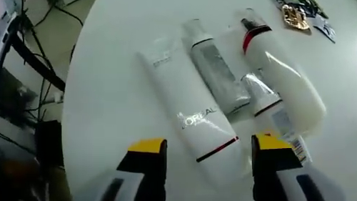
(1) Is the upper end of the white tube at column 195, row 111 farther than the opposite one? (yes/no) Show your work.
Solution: Ends: upper column 160, row 40; lower column 235, row 179
Axis, lower to upper (right, down, forward): [-0.39, -0.82, 0.42]
Result: yes
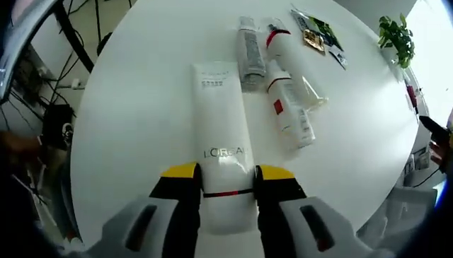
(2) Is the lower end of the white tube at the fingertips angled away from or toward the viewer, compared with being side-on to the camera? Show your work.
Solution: Ends: lower column 235, row 232; upper column 215, row 62
Axis, upper to lower (right, down, forward): [0.11, 0.92, -0.37]
Result: toward
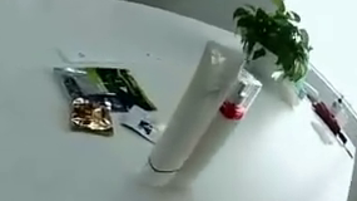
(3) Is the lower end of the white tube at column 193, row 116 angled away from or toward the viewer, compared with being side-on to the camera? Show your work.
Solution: Ends: lower column 149, row 184; upper column 230, row 45
Axis, upper to lower (right, down, forward): [-0.44, 0.80, 0.42]
Result: away
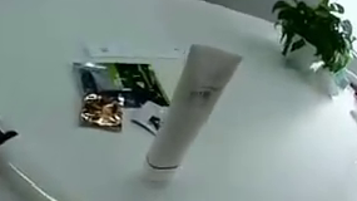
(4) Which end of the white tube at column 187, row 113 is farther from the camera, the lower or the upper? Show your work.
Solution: Ends: lower column 153, row 180; upper column 219, row 45
Axis, upper to lower (right, down, forward): [-0.36, 0.79, 0.51]
Result: lower
